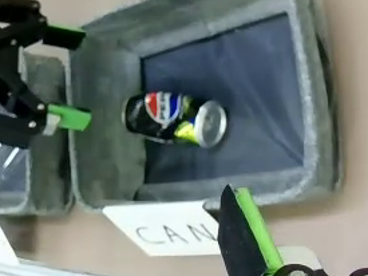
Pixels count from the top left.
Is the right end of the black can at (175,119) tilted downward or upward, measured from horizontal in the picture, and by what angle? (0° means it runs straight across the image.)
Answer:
10 degrees downward
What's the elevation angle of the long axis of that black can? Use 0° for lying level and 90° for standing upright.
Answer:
8 degrees
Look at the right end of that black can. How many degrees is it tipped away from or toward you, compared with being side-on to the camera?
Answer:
27 degrees toward me
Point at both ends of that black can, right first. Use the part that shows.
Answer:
(226,128) and (124,110)
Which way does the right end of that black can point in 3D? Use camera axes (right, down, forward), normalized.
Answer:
x=0.89, y=0.17, z=-0.43
